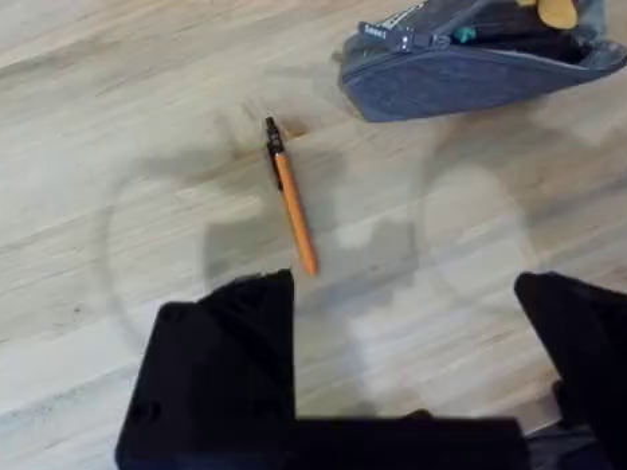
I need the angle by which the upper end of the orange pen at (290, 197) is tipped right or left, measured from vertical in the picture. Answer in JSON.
{"direction": "left", "degrees": 17}
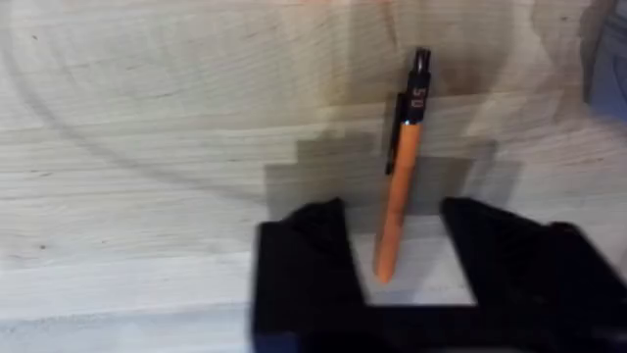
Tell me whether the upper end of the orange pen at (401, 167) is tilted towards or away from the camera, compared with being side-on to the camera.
Towards.
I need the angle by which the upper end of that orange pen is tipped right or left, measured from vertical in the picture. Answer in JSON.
{"direction": "right", "degrees": 10}
